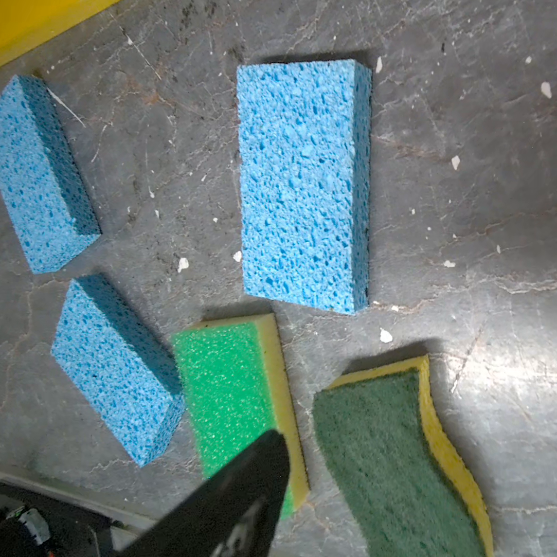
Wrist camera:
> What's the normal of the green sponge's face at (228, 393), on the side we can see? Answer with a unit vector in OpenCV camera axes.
x=-0.69, y=0.19, z=-0.70
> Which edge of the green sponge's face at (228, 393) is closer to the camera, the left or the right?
Right.
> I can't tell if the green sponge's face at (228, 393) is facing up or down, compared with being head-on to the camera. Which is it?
Down.
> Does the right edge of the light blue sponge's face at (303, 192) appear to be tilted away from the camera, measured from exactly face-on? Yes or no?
No.
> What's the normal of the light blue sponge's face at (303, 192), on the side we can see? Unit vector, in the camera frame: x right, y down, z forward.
x=-0.71, y=0.19, z=-0.68
